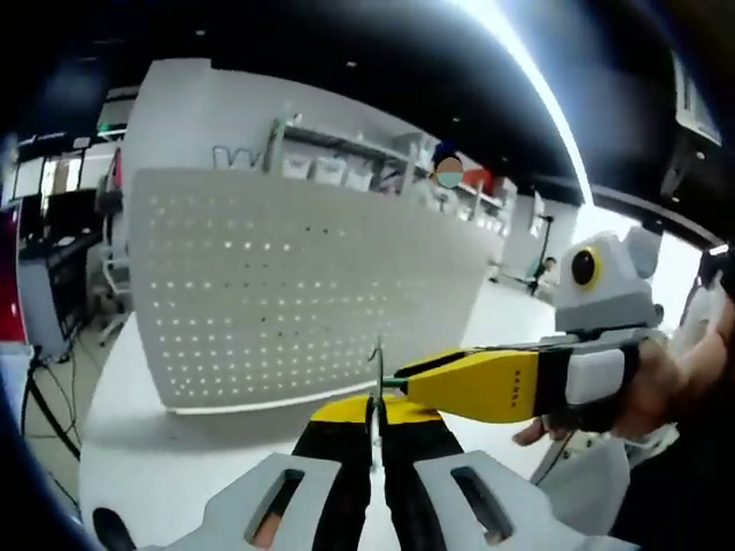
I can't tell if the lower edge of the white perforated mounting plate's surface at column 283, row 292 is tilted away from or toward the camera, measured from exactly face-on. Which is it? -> away from the camera
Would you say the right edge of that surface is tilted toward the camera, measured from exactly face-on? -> nope
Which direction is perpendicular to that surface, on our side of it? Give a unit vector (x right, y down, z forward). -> (0.53, 0.32, -0.79)
